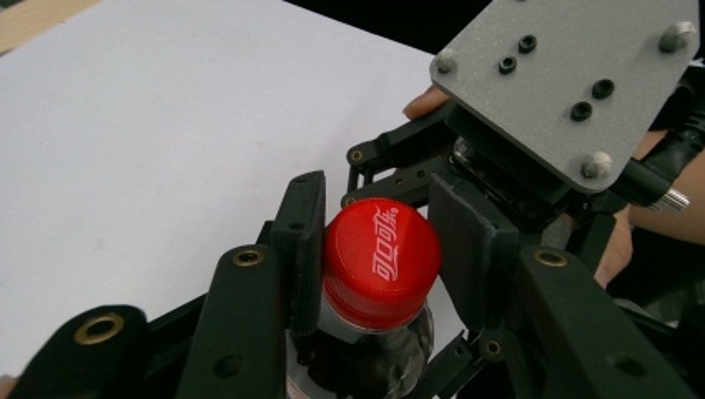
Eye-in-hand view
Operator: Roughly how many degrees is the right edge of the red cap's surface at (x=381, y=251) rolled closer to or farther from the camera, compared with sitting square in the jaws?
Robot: farther from the camera by 9 deg
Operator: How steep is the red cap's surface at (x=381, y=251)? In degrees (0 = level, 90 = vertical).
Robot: 3 deg
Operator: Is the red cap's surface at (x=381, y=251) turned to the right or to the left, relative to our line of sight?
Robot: to the right
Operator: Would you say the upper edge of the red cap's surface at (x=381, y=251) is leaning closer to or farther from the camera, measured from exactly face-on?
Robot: farther from the camera
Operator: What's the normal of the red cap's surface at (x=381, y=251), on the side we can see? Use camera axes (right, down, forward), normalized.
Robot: [0.15, -0.51, -0.85]
